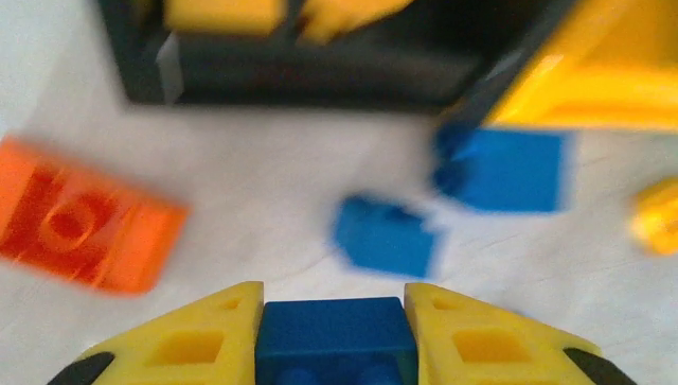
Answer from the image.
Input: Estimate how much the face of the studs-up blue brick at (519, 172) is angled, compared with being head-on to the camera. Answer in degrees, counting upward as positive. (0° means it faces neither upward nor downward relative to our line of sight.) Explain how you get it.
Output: Normal (right, down, forward): [0.23, 0.17, -0.96]
Result: -8
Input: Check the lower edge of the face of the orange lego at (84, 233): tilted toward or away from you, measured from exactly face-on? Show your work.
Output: Normal (right, down, forward): [0.27, 0.17, -0.95]
Result: Away
